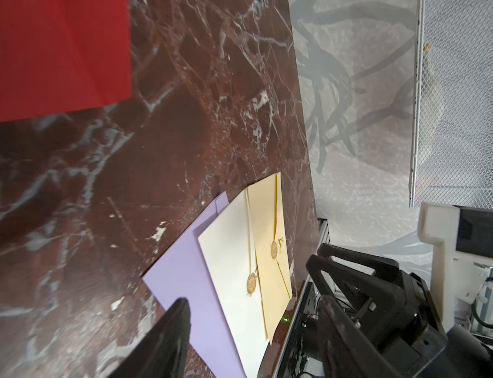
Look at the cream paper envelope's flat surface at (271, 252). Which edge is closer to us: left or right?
the left edge
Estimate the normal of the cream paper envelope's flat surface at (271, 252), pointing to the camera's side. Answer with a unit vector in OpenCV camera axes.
x=0.85, y=-0.02, z=-0.53
